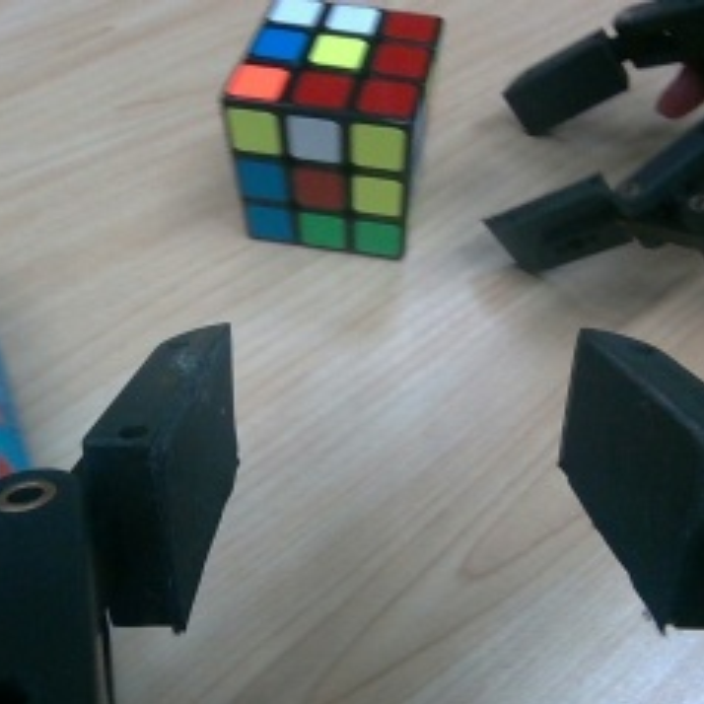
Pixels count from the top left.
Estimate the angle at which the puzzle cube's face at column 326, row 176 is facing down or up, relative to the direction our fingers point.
39 degrees down

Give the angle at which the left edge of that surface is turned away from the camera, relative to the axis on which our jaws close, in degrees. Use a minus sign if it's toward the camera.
12

